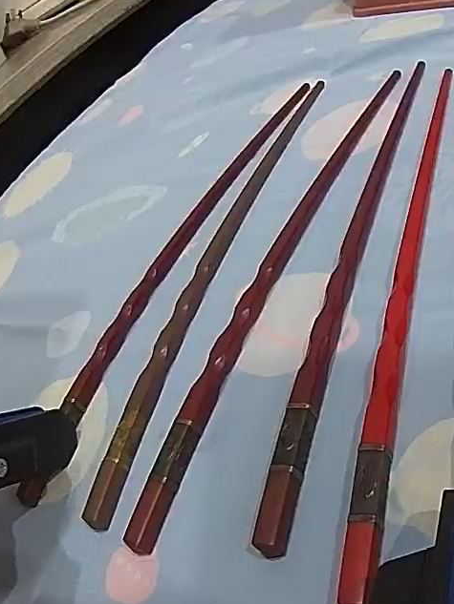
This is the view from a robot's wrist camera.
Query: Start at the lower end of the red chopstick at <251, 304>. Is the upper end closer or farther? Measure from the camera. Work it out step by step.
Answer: Ends: upper <399, 72>; lower <135, 552>
Axis, lower to upper (right, down, forward): [0.44, -0.75, 0.50]
Result: farther
